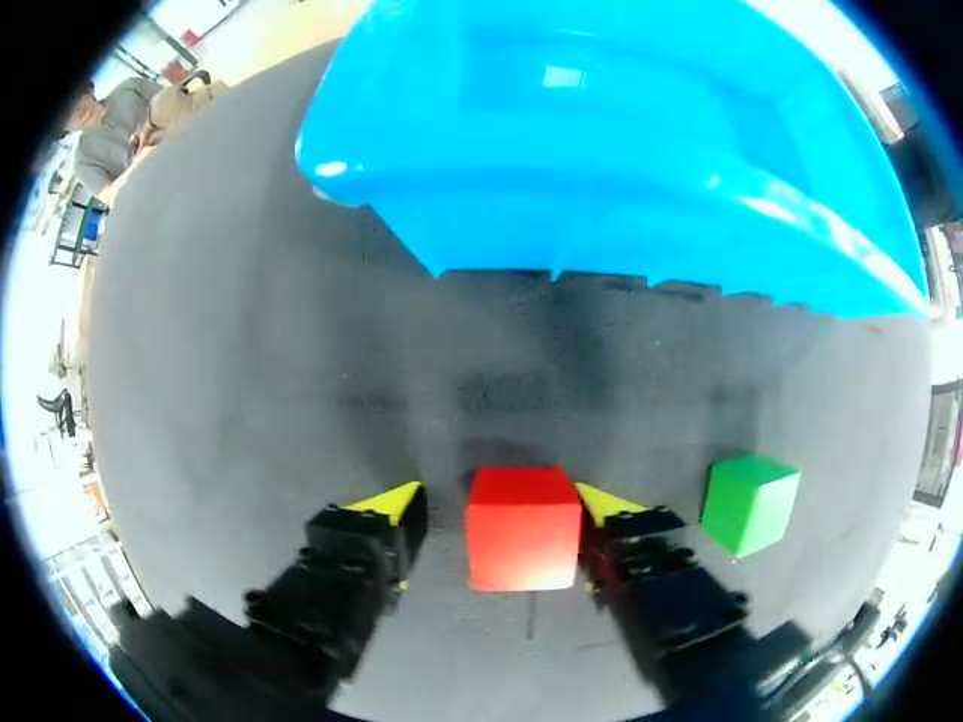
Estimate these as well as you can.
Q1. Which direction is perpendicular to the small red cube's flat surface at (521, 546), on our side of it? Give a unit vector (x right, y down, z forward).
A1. (-0.04, -0.02, -1.00)

